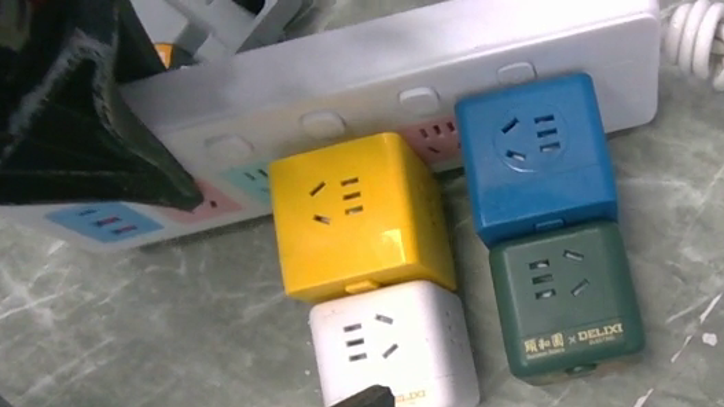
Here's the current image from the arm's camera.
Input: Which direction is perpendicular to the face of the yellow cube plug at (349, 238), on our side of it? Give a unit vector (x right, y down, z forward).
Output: x=-0.41, y=-0.32, z=-0.85
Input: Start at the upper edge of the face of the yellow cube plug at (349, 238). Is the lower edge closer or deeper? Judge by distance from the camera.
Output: Closer.
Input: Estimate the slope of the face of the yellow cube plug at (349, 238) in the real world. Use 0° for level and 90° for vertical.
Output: 3°.
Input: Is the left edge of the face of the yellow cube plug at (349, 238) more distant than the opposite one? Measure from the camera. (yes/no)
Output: Yes.
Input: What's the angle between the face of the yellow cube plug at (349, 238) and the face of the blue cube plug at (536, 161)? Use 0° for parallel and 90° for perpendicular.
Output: 3°.
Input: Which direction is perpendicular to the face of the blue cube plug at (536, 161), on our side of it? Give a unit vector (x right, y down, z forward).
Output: x=-0.38, y=-0.30, z=-0.88
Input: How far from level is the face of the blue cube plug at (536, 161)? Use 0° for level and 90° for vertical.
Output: 3°.
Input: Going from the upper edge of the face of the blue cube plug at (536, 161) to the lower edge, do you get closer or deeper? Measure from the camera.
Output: Closer.
